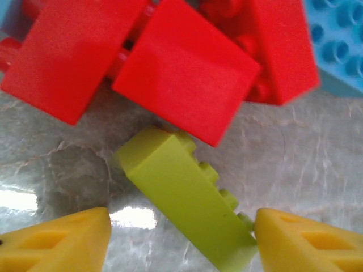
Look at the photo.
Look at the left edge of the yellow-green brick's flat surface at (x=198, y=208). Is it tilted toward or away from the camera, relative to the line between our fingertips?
toward

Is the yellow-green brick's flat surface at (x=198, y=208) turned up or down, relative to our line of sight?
down

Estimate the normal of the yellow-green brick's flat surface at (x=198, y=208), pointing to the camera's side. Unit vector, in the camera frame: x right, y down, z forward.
x=0.30, y=0.18, z=-0.94

